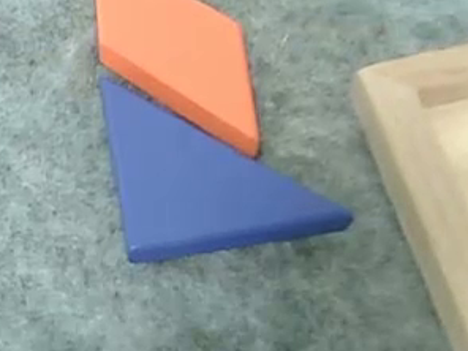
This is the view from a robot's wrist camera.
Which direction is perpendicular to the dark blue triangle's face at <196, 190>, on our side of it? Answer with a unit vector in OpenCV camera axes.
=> (0.09, -0.45, -0.89)
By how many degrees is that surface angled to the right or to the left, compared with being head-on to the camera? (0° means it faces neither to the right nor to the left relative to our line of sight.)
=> 3 degrees right
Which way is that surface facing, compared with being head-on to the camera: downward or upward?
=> Up
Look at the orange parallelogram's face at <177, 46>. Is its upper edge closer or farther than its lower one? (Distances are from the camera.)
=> Farther
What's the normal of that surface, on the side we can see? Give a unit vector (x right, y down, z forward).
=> (0.10, -0.49, -0.86)
